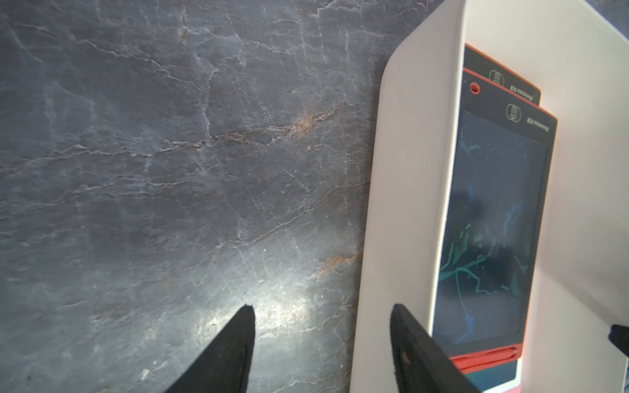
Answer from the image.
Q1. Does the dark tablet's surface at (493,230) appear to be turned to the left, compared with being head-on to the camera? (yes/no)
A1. no

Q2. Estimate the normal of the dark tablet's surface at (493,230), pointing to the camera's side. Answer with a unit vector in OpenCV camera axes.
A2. x=0.36, y=0.07, z=-0.93

